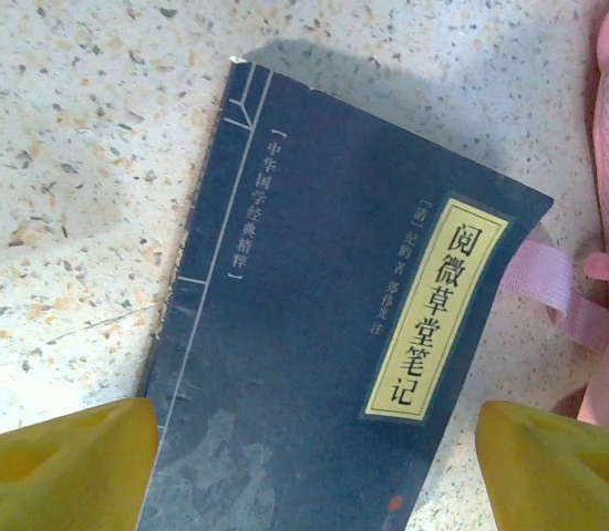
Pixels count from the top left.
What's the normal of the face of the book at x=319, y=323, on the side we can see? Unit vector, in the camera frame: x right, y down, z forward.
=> x=0.37, y=0.26, z=-0.89
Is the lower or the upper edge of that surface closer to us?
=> upper
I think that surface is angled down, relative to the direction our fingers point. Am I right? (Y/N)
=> N
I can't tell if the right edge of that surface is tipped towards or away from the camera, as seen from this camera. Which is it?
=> away
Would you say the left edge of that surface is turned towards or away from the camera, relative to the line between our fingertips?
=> towards
